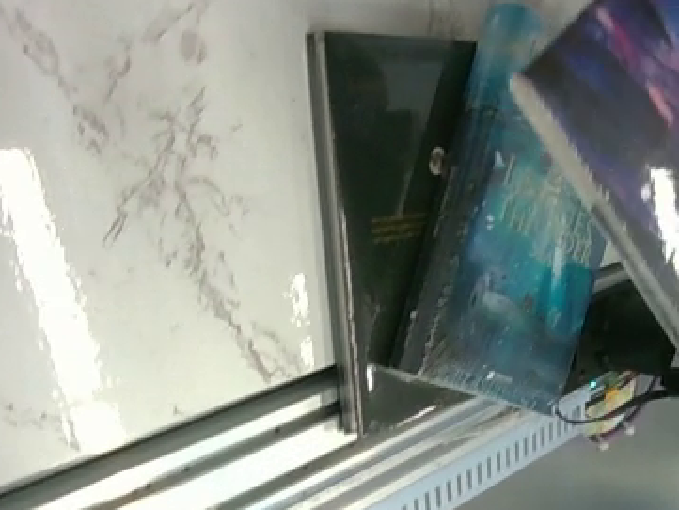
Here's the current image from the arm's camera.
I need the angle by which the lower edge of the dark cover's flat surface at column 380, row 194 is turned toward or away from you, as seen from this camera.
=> Away by 1°.
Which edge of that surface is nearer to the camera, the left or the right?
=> Left.
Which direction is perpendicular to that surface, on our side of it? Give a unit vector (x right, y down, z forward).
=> x=0.57, y=0.07, z=-0.82
